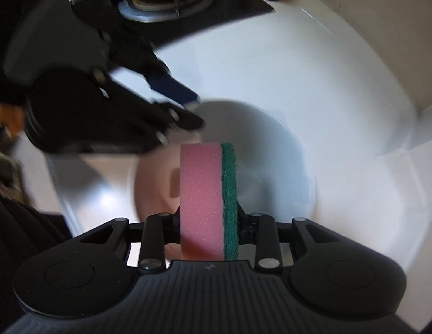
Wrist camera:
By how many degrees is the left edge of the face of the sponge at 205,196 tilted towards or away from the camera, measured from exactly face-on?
0°
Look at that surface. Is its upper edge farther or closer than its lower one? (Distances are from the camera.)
Farther
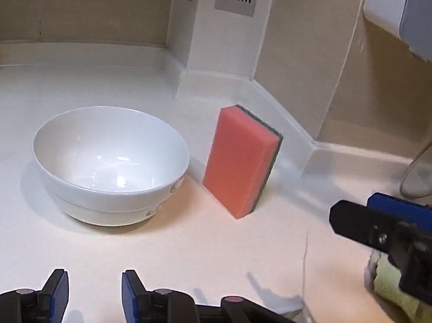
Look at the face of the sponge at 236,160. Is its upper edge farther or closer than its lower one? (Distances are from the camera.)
Closer
